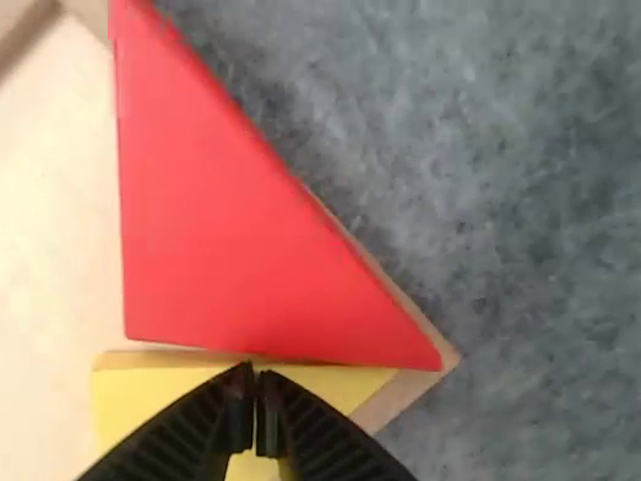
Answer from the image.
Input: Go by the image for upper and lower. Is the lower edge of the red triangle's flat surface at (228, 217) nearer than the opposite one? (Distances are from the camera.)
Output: no
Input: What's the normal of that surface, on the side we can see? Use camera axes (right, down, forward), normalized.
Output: x=0.09, y=0.34, z=-0.94
